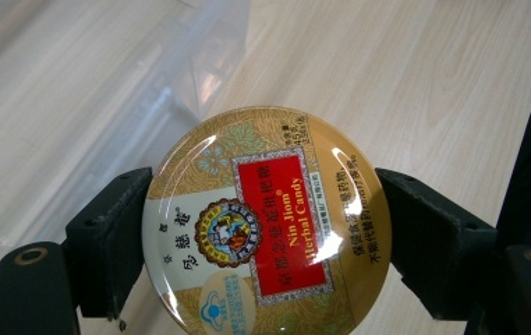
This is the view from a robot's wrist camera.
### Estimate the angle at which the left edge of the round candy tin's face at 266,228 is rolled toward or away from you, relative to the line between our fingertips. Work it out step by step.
Normal (right, down, forward): (0.14, -0.11, -0.98)
Line between the fingertips: (1.00, 0.01, 0.10)
Result: Toward me by 2 degrees.

